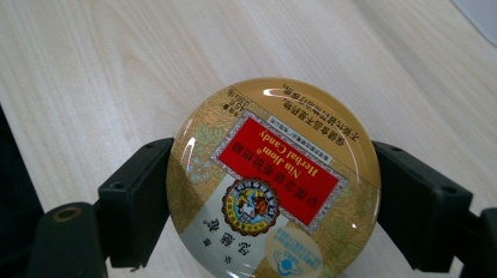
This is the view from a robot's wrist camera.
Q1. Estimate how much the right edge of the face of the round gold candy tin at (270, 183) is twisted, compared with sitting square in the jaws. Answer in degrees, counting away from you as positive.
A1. -3

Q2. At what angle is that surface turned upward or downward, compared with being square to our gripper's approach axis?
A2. Up by 29°.

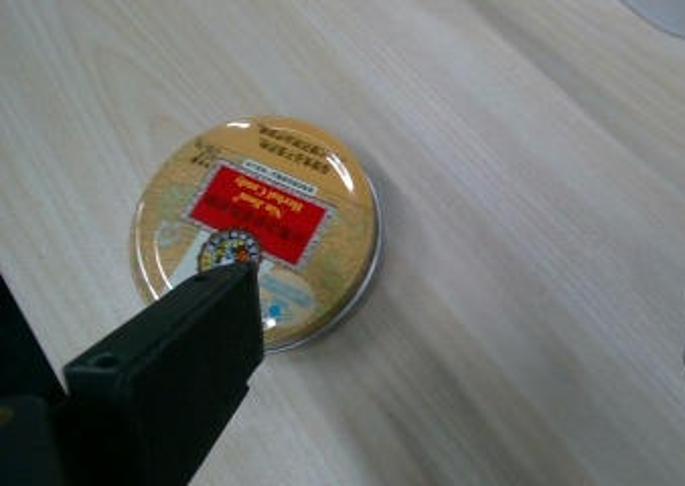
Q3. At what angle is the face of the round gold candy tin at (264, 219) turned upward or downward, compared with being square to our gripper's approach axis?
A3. Up by 36°.

